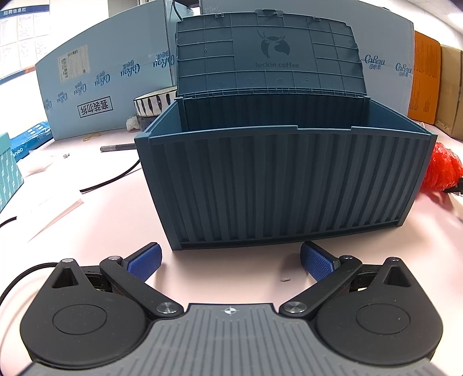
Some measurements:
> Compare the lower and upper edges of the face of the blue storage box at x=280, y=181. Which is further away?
lower
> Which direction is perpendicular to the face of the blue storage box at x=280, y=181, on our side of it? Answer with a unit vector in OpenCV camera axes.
x=0.03, y=0.58, z=-0.82
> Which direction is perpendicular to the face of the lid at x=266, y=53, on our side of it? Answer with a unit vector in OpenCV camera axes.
x=0.00, y=0.16, z=-0.99
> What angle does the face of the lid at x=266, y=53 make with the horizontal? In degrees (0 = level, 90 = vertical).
64°
